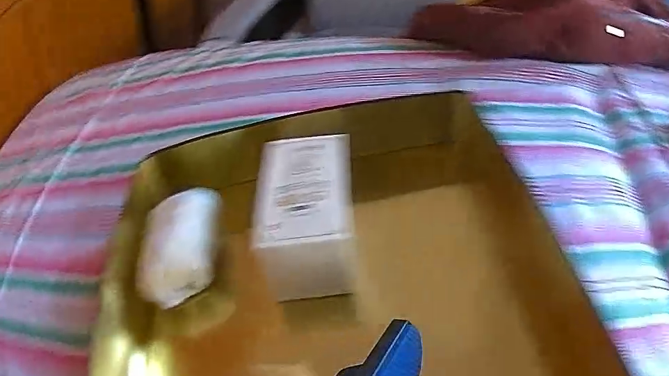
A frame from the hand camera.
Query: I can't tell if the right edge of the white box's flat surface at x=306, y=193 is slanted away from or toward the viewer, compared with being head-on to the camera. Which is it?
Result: Toward the viewer
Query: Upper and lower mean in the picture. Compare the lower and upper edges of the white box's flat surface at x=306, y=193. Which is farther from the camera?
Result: The upper edge
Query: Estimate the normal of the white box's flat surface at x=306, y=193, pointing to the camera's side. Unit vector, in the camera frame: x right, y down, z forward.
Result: (-0.11, -0.73, -0.67)
